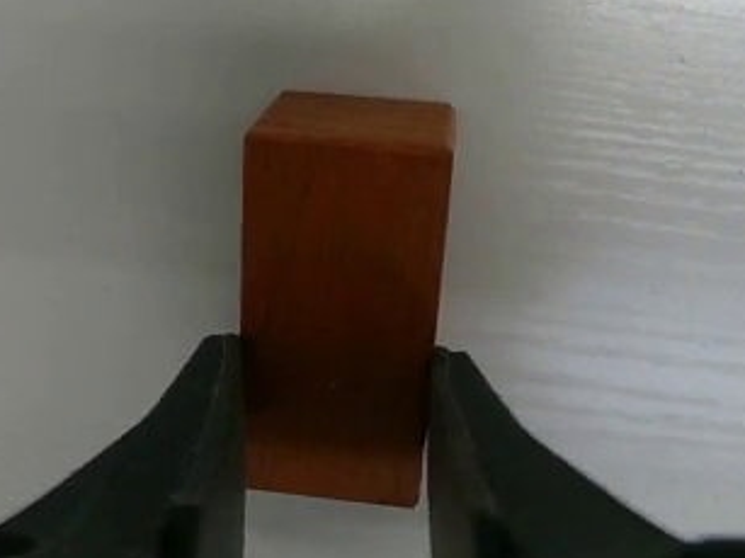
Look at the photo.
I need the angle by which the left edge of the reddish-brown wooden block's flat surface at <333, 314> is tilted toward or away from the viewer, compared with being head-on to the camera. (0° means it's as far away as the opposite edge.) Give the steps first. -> Normal (right, down, forward): (-0.09, 0.42, -0.91)
Result: Away from the viewer by 8°
